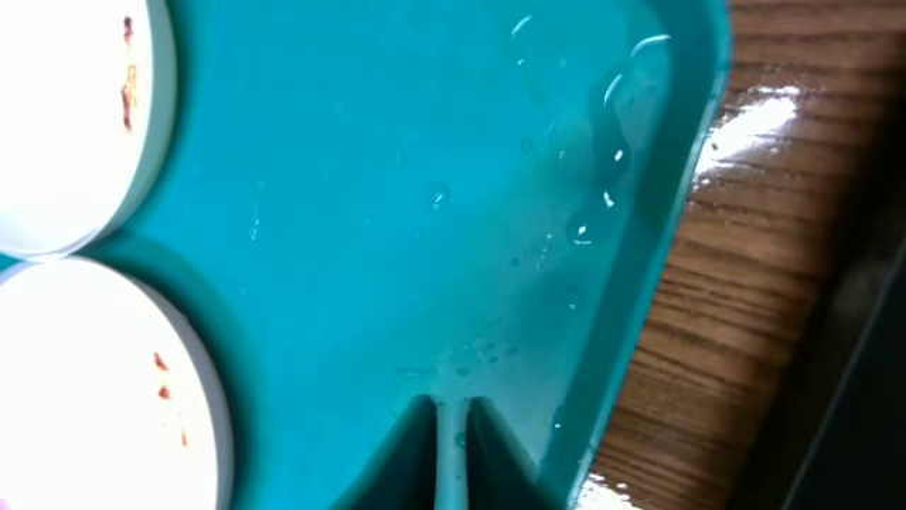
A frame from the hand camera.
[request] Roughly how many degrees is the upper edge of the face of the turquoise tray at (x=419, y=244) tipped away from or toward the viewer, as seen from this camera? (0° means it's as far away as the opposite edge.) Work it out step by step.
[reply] Normal (right, down, forward): x=-0.31, y=0.10, z=-0.94
Result: 5 degrees toward
